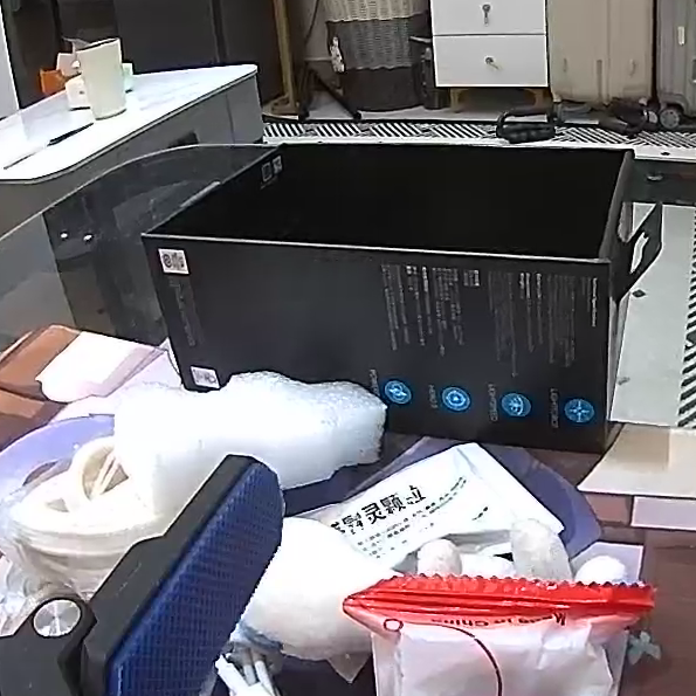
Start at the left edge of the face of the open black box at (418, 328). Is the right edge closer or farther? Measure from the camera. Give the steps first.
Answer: Normal (right, down, forward): x=-0.40, y=0.52, z=-0.76
Result: closer
